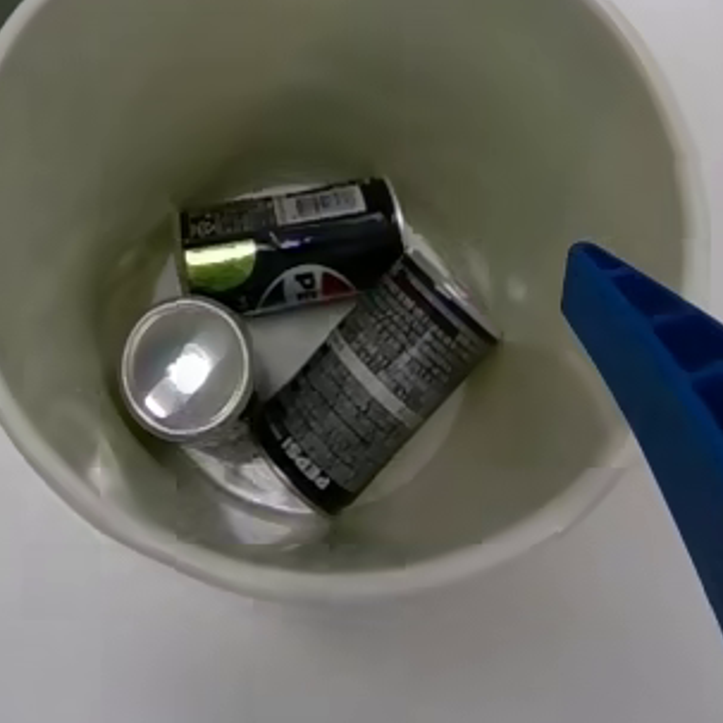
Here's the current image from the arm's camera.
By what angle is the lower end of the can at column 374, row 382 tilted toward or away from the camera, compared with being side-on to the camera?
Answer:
4° toward the camera
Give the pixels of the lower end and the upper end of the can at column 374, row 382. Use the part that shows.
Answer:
column 288, row 481 and column 458, row 286
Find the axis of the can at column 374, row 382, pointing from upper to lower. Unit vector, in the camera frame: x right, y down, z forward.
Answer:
x=-0.68, y=0.73, z=-0.08
